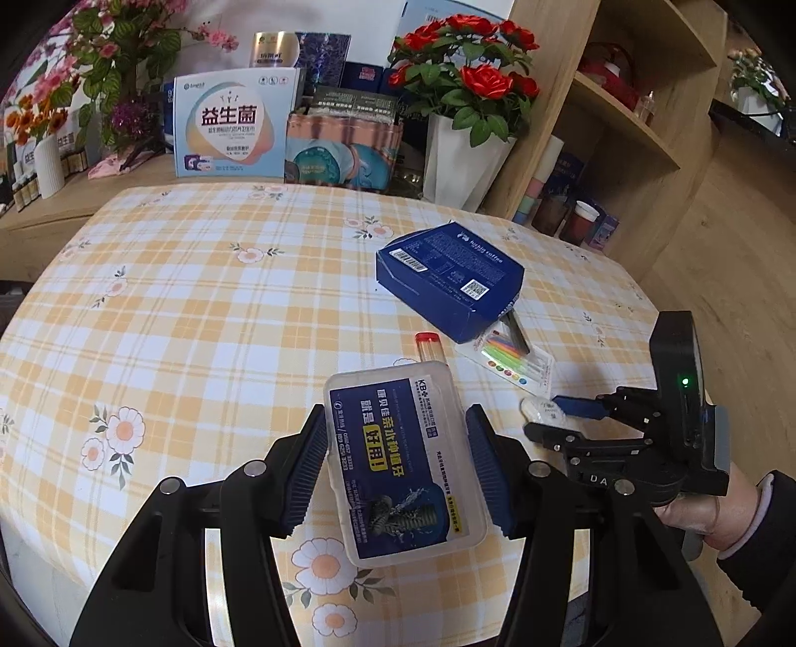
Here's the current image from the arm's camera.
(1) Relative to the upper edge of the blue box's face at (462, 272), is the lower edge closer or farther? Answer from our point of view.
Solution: closer
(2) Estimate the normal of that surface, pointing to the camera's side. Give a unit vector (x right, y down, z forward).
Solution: [0.25, -0.66, -0.71]
